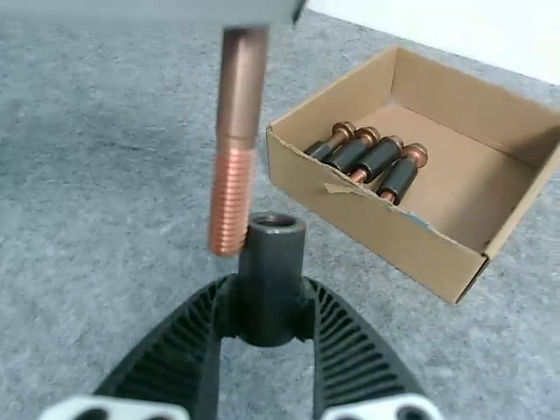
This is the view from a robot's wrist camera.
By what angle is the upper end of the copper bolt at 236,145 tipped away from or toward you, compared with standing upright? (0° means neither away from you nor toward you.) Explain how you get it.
Ends: upper 250,24; lower 224,256
Axis, lower to upper (right, down, forward): x=0.15, y=-0.91, z=-0.38
Up: x=0.00, y=-0.65, z=-0.76
Result: 25 degrees away from me
